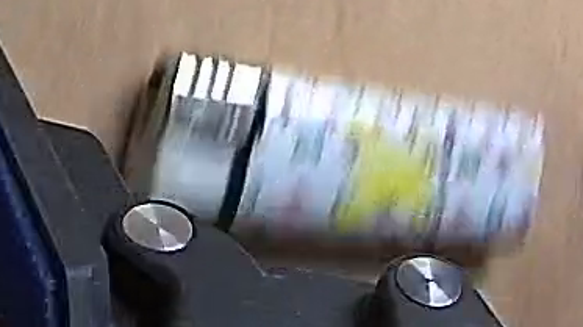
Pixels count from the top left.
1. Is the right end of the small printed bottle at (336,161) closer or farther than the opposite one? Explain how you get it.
Ends: right (538,193); left (132,118)
Axis, left to right (right, down, forward): [0.81, 0.19, 0.55]
Result: farther
